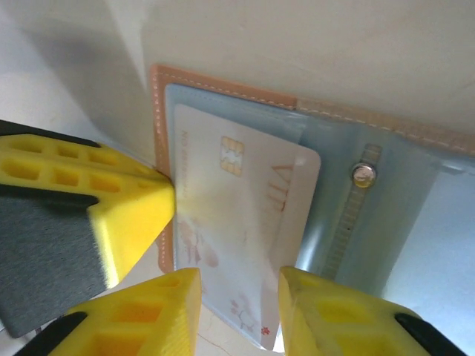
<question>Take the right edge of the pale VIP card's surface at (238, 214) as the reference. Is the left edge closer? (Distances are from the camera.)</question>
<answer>No.</answer>
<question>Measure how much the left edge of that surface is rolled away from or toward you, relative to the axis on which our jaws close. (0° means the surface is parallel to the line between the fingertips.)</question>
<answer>35 degrees away.</answer>
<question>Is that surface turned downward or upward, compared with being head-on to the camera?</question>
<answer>Down.</answer>
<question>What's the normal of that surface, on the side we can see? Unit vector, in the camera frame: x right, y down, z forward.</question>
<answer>[-0.58, 0.34, -0.74]</answer>
